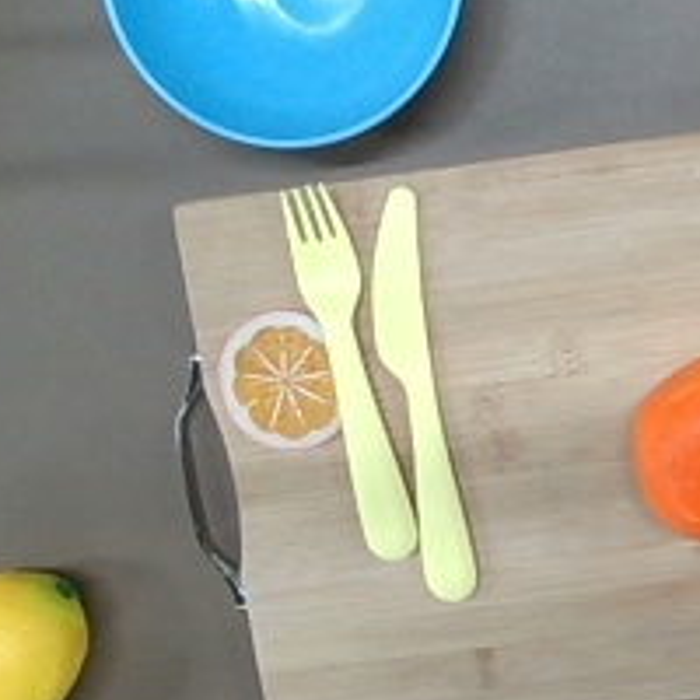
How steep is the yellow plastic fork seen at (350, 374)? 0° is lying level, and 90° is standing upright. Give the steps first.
Ends: upper (307, 186); lower (393, 560)
Axis, lower to upper (right, down, forward): (-0.22, -0.97, -0.11)
Up: (-0.23, 0.15, -0.96)
Result: 0°
